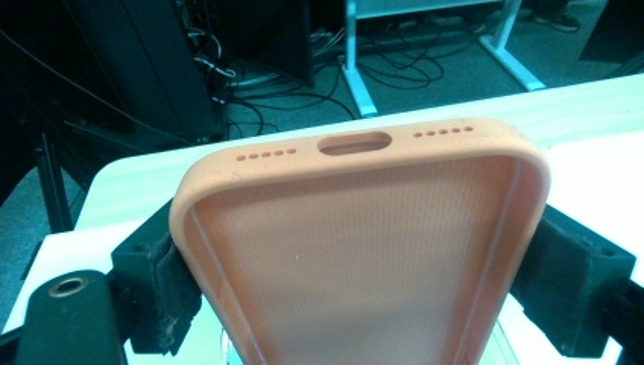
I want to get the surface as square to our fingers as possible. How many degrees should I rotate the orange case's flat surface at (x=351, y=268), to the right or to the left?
turn it 3 degrees to the left
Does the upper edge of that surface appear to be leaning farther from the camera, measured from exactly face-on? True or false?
false
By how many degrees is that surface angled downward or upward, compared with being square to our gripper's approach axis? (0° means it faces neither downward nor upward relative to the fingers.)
16 degrees downward
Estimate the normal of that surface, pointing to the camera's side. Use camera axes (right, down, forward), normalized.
x=0.04, y=0.55, z=-0.83
